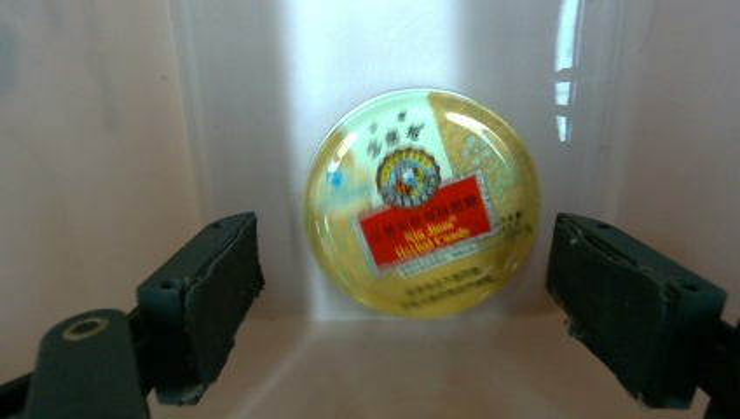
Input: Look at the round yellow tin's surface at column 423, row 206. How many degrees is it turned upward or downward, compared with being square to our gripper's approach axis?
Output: 4 degrees up.
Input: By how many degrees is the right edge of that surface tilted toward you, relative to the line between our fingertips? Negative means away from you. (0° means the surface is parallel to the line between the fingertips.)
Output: 2
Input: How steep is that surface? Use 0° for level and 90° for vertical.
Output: 1 degree.
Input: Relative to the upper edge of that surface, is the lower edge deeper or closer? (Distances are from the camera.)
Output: Deeper.
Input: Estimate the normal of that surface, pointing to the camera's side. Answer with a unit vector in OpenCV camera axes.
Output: x=-0.03, y=0.23, z=-0.97
